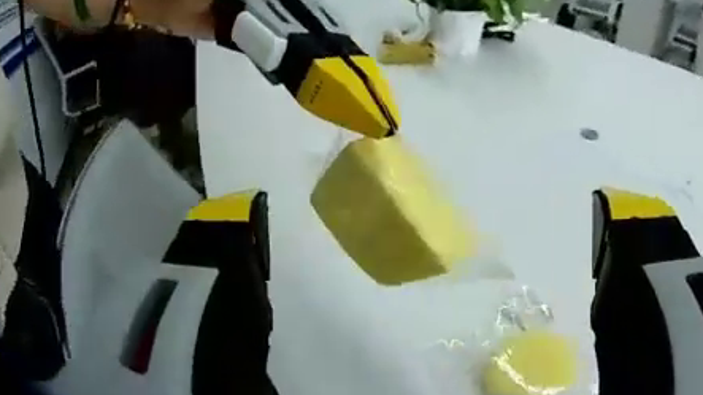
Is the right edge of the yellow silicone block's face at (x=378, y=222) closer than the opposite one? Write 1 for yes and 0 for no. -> 1
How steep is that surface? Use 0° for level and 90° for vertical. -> 69°
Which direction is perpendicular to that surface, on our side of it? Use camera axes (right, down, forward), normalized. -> (-0.67, 0.30, -0.68)
